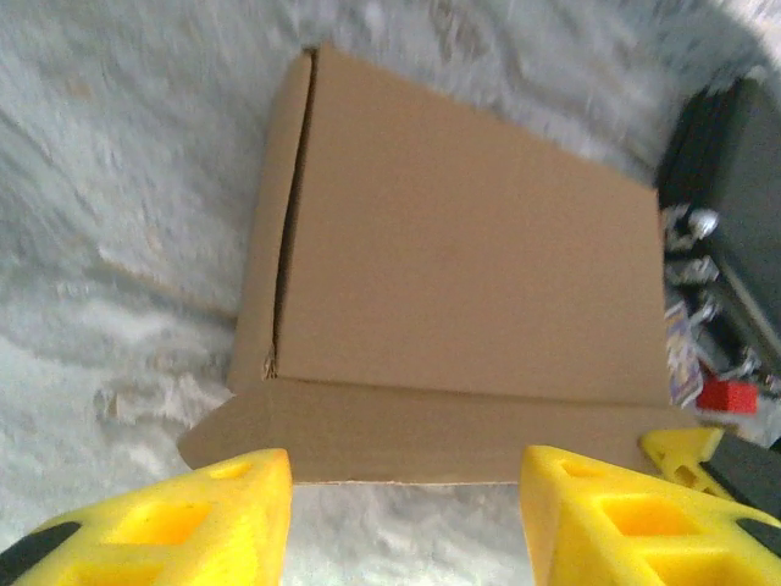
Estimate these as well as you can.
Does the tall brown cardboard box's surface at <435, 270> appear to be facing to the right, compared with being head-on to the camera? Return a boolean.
True
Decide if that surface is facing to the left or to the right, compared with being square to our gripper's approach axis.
Right.
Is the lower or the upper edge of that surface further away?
Upper.
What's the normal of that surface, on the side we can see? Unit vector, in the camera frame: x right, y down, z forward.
(0.46, -0.13, -0.88)
